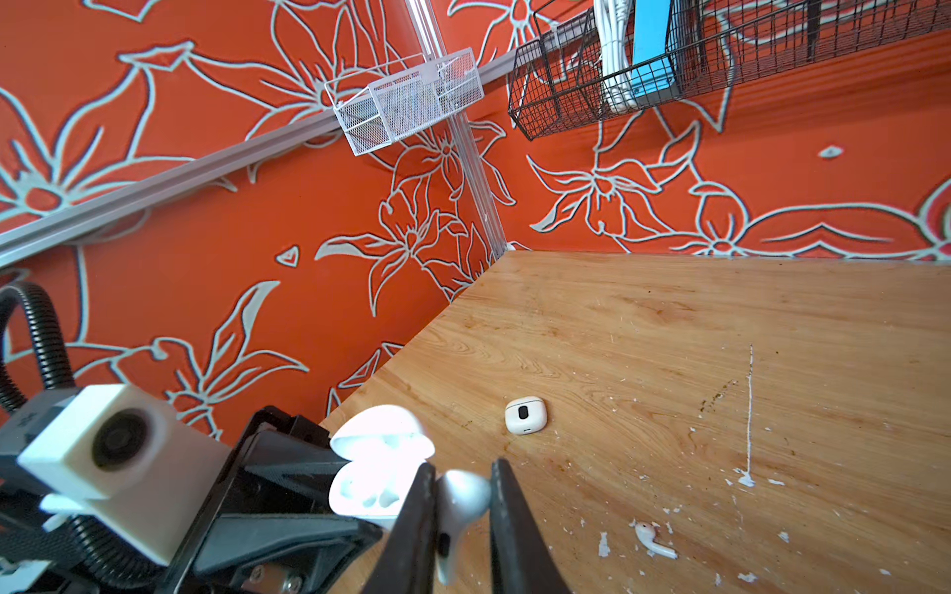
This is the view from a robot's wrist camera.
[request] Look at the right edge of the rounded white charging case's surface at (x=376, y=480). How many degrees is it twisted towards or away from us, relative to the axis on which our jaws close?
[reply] 9 degrees towards
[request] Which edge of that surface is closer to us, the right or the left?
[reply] Right
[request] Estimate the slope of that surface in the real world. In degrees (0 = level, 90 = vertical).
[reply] 33 degrees
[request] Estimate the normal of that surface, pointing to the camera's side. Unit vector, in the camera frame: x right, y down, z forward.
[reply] [-0.12, -0.48, -0.87]
